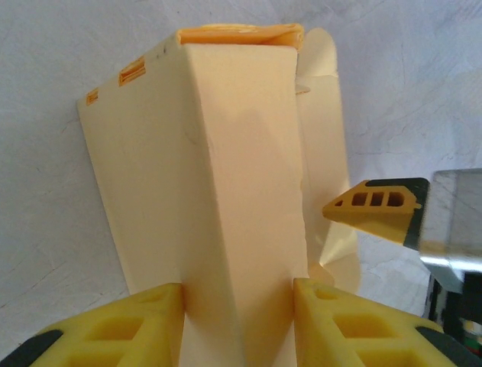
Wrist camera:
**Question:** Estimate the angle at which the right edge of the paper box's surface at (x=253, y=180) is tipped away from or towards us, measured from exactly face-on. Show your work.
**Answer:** Normal (right, down, forward): x=0.62, y=0.08, z=-0.78
Result: away by 41 degrees

